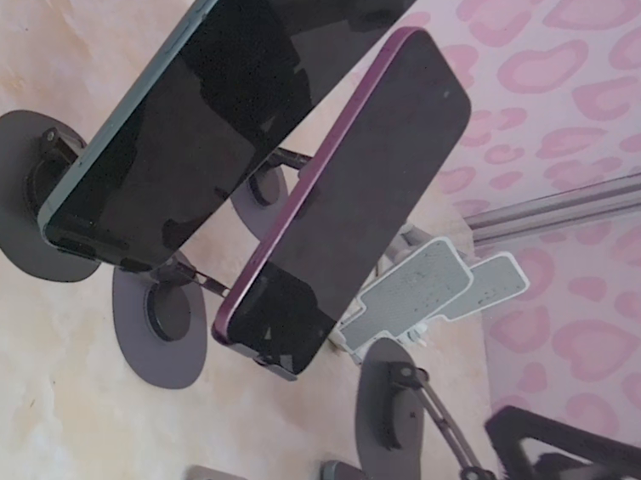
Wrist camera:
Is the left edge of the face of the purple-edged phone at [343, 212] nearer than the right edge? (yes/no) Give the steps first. Normal (right, down, forward): [0.73, 0.34, -0.60]
Result: yes
